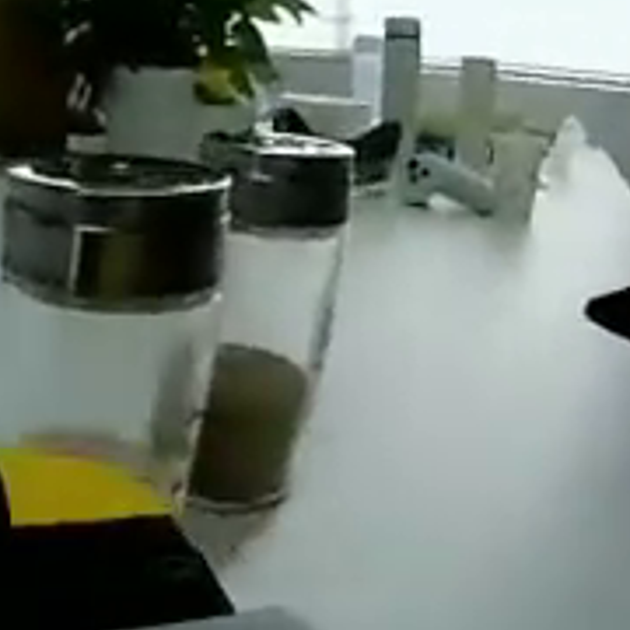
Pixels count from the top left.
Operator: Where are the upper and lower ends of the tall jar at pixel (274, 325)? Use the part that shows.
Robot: (296, 135) and (233, 511)
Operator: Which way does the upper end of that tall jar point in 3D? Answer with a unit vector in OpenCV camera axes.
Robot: x=0.14, y=-0.95, z=-0.29
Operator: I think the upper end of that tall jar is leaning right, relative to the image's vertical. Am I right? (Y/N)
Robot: Y
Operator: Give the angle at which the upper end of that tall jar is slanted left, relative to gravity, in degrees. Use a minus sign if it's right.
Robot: 1
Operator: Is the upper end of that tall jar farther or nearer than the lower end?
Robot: nearer
